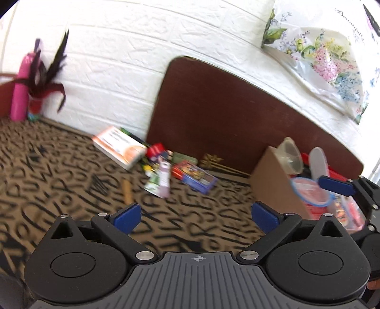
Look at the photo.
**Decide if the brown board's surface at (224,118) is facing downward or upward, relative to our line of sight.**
Downward.

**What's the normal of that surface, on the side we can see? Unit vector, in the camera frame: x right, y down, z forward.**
(0.01, 0.46, -0.89)

